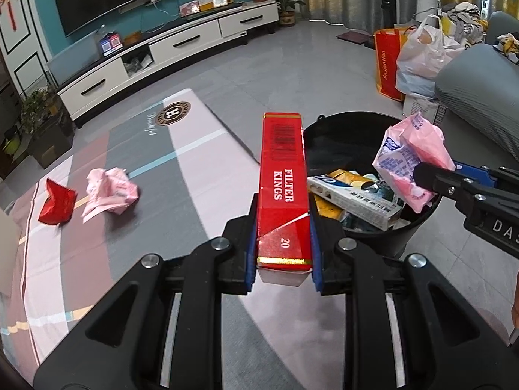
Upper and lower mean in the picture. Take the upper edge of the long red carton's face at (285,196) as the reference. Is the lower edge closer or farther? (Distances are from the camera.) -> closer
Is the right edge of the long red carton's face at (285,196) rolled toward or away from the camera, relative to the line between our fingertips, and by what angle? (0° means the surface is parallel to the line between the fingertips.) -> away from the camera by 2 degrees
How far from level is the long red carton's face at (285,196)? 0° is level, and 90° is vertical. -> 11 degrees
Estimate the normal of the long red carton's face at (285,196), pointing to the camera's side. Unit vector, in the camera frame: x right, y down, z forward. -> x=-0.03, y=-0.47, z=-0.88
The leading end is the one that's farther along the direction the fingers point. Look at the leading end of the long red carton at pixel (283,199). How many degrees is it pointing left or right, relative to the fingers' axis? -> 0 degrees
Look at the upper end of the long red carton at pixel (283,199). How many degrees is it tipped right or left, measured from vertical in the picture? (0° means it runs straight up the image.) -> 0 degrees
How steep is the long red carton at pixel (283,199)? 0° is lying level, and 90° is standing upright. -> 6 degrees
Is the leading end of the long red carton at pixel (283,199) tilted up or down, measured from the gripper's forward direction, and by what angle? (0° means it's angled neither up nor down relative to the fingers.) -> up by 34 degrees
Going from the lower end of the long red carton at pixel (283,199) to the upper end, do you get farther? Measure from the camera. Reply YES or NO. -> YES
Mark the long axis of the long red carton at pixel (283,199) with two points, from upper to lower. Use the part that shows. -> (283,112) and (283,285)
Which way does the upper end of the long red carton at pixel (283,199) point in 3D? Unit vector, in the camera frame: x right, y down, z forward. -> x=0.05, y=-0.89, z=0.46
